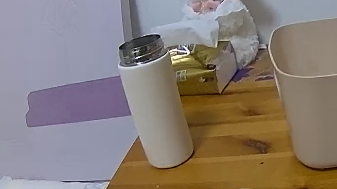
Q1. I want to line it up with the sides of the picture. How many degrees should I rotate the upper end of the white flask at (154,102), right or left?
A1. Turn it right by 17°

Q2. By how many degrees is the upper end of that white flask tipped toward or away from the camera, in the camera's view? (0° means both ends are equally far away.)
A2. Toward by 24°

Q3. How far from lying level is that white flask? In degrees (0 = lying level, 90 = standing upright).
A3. 89°

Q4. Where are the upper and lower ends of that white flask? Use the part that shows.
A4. (136,37) and (175,165)

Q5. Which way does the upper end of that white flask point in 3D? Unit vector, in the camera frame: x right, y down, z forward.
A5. (-0.27, -0.88, -0.39)

